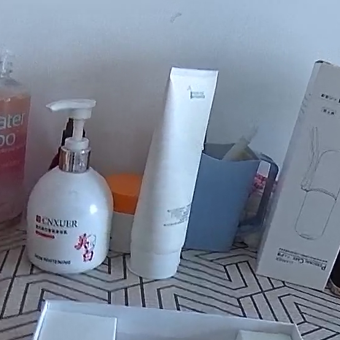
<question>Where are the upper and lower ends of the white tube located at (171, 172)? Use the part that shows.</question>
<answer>(196, 67) and (151, 279)</answer>
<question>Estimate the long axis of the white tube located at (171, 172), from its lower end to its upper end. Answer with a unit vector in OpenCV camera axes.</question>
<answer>[0.18, -0.95, -0.25]</answer>
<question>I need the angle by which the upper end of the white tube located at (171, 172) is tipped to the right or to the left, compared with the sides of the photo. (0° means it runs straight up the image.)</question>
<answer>12° right</answer>
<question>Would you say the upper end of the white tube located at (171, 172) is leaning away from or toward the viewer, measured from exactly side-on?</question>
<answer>toward</answer>
